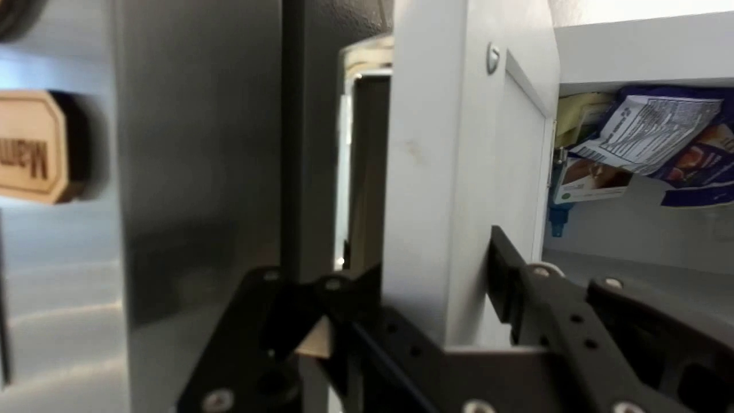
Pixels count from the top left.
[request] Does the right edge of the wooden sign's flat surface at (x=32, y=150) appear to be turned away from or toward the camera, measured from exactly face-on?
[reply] Toward.
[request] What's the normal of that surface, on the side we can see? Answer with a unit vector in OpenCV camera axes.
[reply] [-0.40, 0.12, -0.91]
